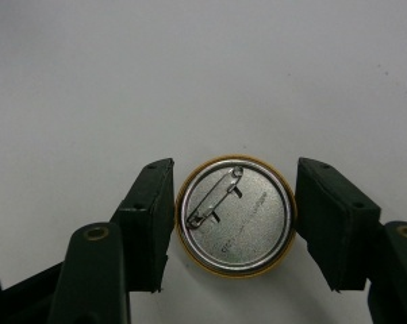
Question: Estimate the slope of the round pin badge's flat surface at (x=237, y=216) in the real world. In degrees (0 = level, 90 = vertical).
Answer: 12 degrees

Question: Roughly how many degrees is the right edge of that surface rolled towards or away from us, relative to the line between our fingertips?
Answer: Towards by 4 degrees

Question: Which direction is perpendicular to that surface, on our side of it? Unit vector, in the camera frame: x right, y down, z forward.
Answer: (-0.09, -0.28, -0.96)

